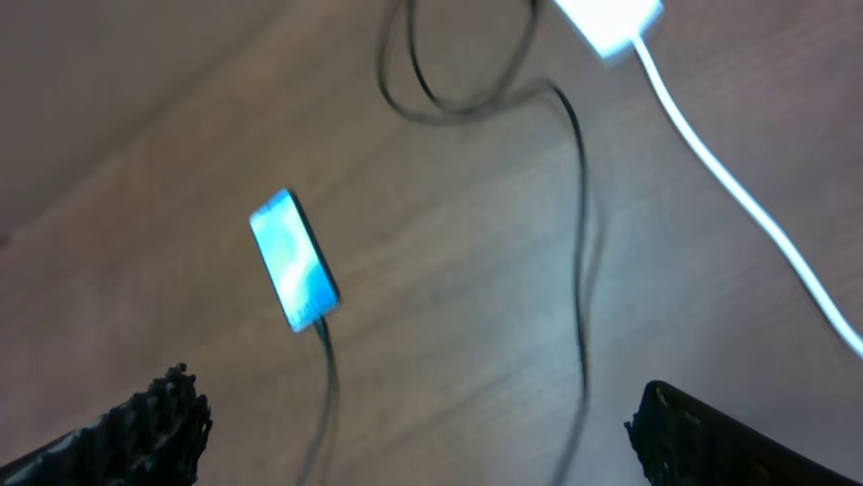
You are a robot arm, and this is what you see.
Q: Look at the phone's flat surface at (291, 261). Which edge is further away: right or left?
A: The left edge.
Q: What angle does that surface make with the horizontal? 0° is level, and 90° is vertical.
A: 0°.
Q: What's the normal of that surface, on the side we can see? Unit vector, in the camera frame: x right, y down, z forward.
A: (-0.41, -0.11, -0.90)
